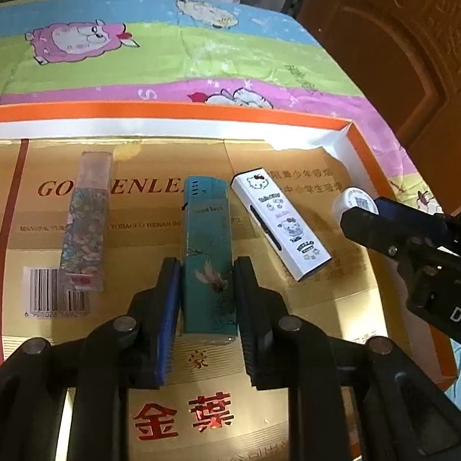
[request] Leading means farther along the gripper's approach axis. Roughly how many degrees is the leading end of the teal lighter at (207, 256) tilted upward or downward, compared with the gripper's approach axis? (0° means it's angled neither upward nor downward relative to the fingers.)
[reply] Upward by 37°
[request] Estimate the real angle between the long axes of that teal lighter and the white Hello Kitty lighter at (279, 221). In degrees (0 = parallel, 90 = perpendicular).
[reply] 29°
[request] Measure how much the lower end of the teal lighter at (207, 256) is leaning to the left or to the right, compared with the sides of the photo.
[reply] To the right by 1°
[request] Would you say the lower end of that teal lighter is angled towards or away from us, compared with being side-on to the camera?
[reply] Towards us
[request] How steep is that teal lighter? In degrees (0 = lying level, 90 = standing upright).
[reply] 1°
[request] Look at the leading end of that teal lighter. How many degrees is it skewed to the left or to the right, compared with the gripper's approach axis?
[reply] To the left by 2°
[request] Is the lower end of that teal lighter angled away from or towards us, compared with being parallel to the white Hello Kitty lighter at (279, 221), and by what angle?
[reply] Towards us by 8°
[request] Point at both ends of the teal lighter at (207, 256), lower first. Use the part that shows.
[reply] (209, 337) and (205, 175)
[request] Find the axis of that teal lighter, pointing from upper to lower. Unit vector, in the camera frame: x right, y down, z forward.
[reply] x=0.06, y=0.86, z=-0.50
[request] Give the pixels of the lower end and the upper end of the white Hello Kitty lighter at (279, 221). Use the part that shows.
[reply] (317, 272) and (241, 171)
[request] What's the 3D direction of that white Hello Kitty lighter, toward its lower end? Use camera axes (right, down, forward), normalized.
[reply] x=0.52, y=0.78, z=-0.33
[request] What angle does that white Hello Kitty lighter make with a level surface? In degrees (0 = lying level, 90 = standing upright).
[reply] 3°
